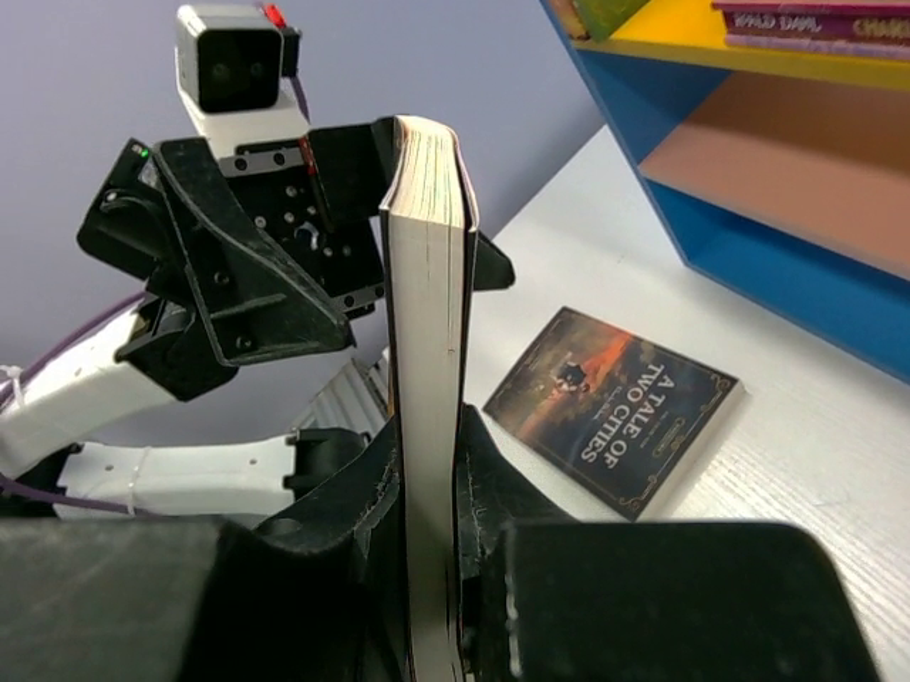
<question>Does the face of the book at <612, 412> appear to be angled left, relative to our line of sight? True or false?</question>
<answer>true</answer>
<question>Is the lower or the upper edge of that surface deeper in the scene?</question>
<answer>upper</answer>
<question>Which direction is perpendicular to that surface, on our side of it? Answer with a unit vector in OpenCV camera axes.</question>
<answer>(-0.58, -0.53, -0.62)</answer>
